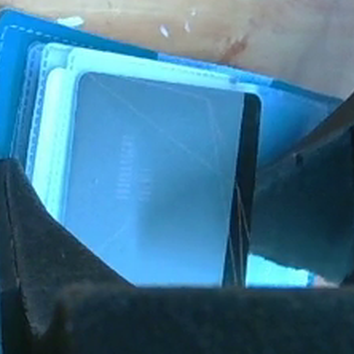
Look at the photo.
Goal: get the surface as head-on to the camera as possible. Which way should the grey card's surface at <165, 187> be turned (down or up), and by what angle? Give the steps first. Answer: Normal (right, down, forward): (0.60, 0.14, -0.79)
Result: Turn it up by 11°.
